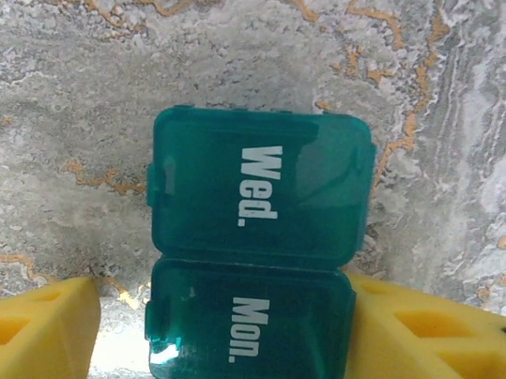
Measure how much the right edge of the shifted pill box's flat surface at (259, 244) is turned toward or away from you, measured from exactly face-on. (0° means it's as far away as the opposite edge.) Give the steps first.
Normal (right, down, forward): [0.10, 0.25, -0.96]
Result: 7° away
